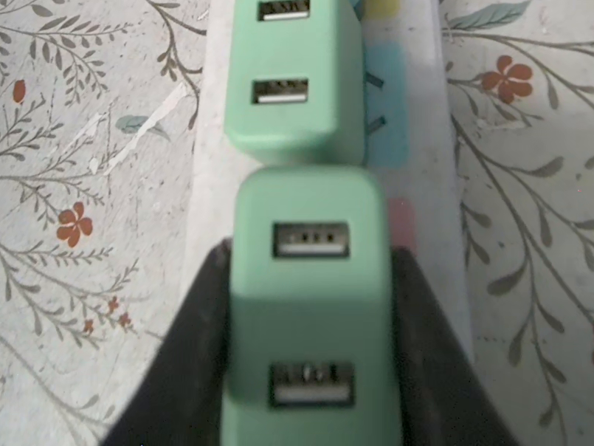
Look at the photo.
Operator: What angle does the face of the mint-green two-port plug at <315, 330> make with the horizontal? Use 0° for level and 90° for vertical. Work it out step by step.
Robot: Normal (right, down, forward): [-0.06, 0.03, -1.00]
Up: [-0.25, -0.05, -0.97]
Result: 12°
